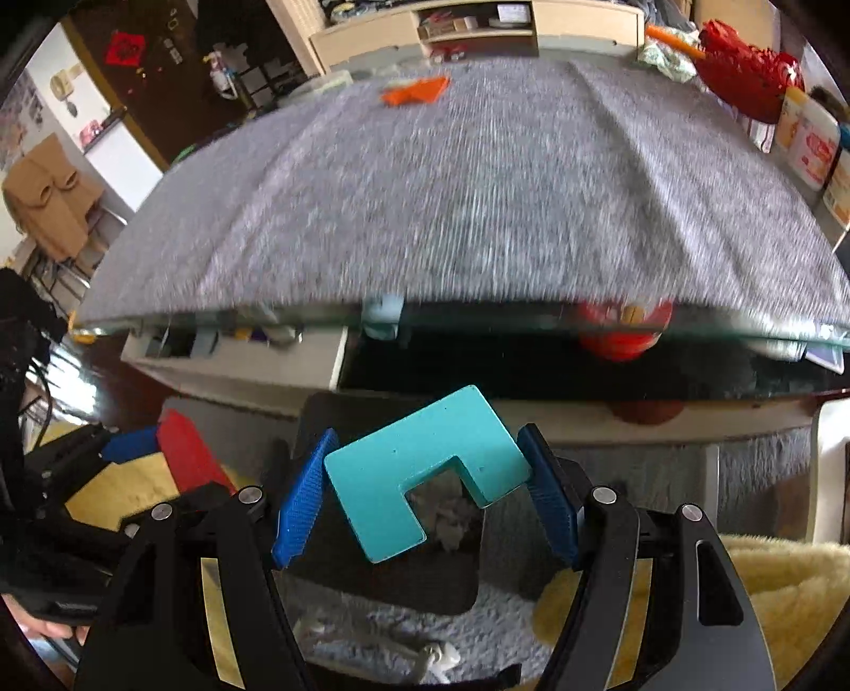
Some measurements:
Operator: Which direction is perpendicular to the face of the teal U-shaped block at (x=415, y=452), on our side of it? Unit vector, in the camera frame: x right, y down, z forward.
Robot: x=-0.03, y=-0.55, z=-0.84
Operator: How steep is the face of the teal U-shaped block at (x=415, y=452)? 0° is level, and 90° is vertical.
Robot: 13 degrees
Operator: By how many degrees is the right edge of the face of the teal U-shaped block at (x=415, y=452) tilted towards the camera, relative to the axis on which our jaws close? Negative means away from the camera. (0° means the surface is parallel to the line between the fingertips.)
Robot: 2
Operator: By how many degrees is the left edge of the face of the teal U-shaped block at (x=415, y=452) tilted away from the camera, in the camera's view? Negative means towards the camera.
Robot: 4
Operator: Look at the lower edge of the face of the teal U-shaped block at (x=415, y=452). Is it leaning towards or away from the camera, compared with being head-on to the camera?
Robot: Towards the camera
